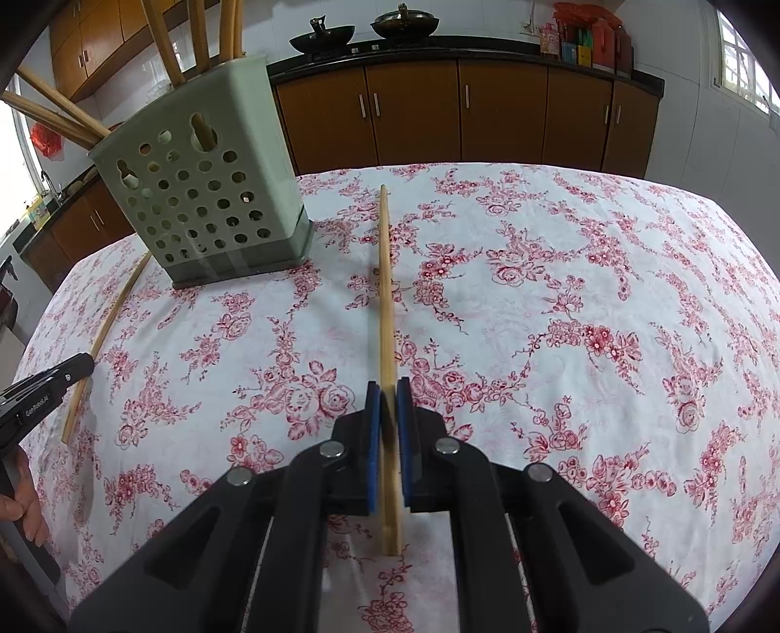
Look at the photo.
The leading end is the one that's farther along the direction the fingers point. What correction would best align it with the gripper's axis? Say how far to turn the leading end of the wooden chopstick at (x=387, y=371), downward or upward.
Turn it downward by 36°
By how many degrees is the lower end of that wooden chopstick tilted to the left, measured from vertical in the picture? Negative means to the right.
-1
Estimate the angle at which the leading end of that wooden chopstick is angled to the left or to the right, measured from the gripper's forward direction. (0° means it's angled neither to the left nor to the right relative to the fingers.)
To the left by 2°
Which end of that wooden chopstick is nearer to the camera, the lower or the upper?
The lower end
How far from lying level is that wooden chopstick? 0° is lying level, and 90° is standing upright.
1°
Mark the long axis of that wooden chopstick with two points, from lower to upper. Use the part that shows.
(x=392, y=555) and (x=383, y=184)
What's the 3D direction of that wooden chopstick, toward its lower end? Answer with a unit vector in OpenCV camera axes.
[0.03, 0.77, -0.63]
